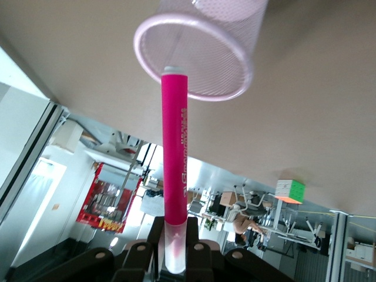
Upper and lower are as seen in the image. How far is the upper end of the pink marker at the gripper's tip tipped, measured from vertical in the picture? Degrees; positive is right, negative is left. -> -1
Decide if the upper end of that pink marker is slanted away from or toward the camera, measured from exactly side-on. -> toward
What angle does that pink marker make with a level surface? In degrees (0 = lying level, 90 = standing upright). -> 57 degrees
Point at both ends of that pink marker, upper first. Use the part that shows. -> (172,66) and (177,273)
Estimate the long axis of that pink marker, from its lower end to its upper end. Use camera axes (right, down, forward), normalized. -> (-0.01, -0.98, -0.19)
